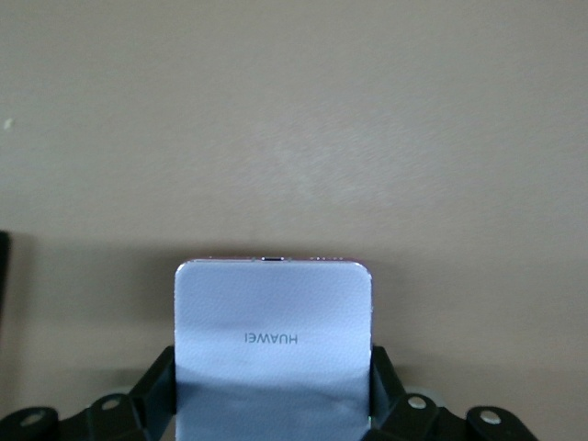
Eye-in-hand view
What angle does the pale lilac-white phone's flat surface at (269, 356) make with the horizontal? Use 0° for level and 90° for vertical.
2°
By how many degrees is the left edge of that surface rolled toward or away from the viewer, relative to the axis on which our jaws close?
1° toward the viewer
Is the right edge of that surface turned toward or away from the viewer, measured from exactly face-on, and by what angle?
4° toward the viewer
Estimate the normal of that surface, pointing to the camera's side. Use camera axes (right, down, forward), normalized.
(0.00, 0.00, -1.00)
